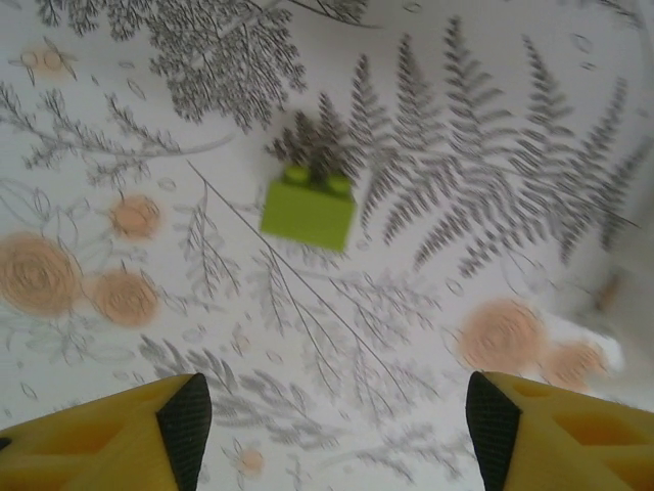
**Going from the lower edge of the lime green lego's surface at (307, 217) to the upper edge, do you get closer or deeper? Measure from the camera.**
closer

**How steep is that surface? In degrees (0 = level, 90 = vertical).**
2°

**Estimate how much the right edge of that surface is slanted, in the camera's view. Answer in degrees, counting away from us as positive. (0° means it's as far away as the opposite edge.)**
-5

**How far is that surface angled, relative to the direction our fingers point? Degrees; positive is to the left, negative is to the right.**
1

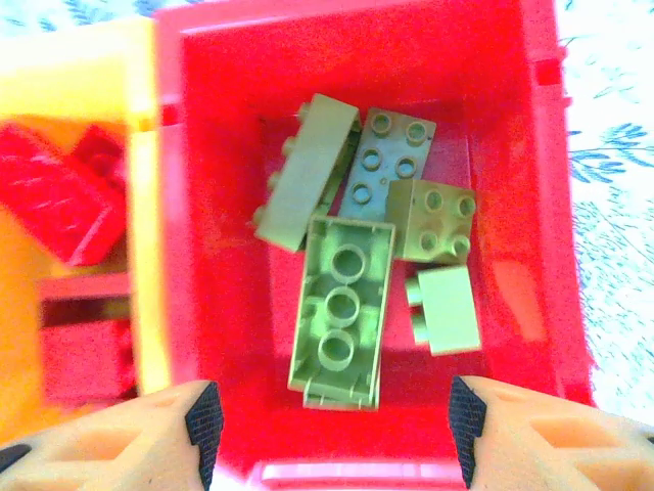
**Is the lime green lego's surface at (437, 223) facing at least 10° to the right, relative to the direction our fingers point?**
yes

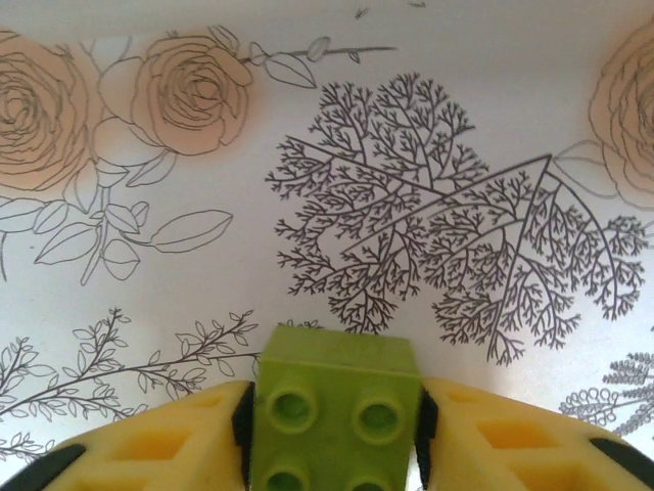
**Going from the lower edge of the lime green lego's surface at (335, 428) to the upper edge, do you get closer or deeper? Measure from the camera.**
closer

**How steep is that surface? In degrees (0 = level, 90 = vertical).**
2°

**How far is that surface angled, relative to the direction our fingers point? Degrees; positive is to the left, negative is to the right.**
3

